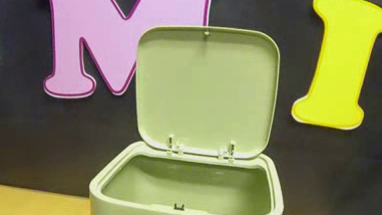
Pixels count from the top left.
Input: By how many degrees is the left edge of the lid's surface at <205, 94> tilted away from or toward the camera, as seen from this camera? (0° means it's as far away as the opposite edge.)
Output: 8° away
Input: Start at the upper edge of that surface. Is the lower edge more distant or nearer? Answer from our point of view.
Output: more distant
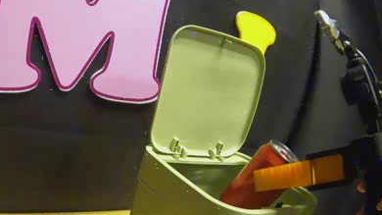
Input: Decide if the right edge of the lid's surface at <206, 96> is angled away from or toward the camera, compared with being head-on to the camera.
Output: away
